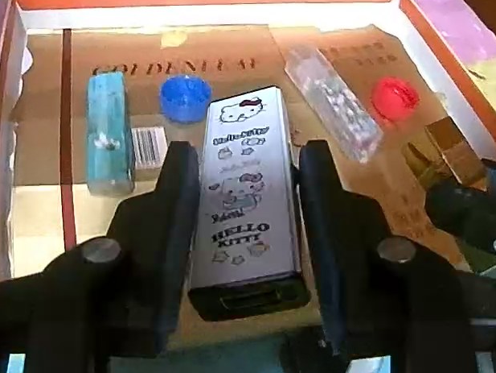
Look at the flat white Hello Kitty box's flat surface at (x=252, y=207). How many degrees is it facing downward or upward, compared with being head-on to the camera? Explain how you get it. Normal (right, down, forward): (-0.22, -0.69, -0.69)
Result: 43° upward
